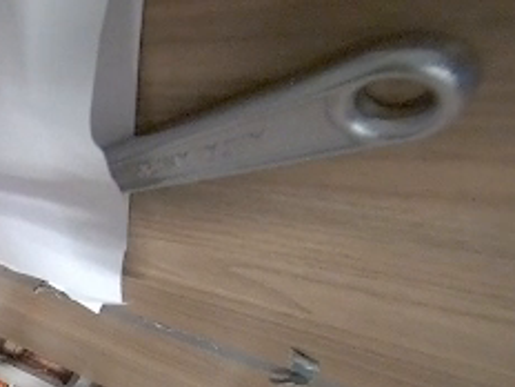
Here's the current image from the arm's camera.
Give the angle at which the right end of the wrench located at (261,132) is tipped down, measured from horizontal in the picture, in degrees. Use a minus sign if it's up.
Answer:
-17
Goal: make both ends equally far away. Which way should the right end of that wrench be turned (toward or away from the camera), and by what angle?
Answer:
turn it 42° away from the camera
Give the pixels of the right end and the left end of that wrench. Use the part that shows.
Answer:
(478,68) and (109,177)
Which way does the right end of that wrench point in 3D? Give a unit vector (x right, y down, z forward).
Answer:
x=0.76, y=-0.05, z=-0.64
